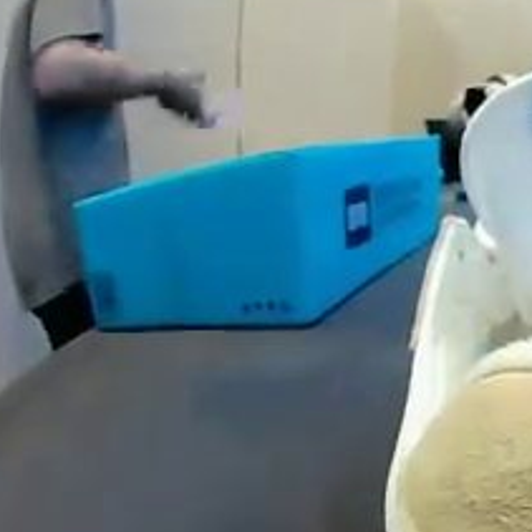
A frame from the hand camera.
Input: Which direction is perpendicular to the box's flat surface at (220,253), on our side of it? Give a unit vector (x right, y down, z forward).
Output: x=-0.54, y=0.30, z=-0.79
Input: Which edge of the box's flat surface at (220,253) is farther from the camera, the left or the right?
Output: left
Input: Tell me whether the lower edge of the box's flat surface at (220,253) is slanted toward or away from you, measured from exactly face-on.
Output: away
